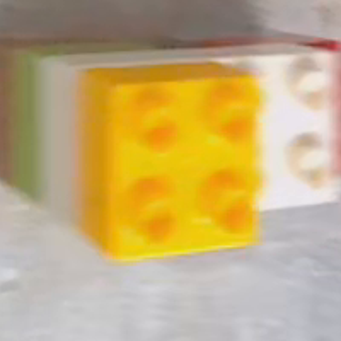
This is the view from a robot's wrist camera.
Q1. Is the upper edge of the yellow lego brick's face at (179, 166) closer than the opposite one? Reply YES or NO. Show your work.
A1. Normal (right, down, forward): x=0.42, y=0.31, z=-0.85
Result: YES

